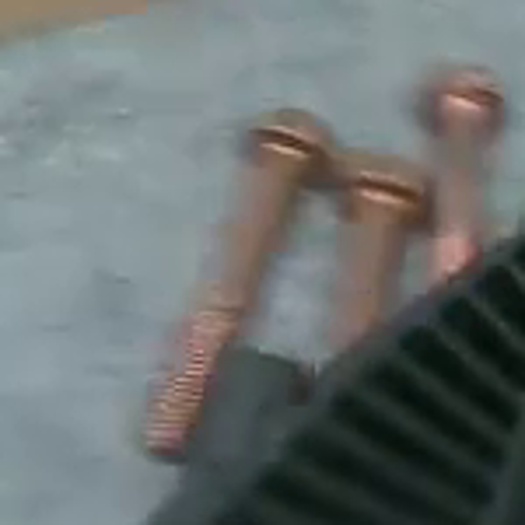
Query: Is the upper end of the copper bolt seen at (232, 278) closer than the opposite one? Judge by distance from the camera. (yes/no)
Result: no
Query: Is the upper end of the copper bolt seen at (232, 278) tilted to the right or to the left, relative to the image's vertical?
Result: to the right
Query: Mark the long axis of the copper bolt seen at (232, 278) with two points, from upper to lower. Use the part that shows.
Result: (307, 114) and (153, 454)
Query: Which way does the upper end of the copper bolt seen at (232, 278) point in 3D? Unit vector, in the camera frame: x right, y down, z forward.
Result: x=0.32, y=-0.80, z=0.51
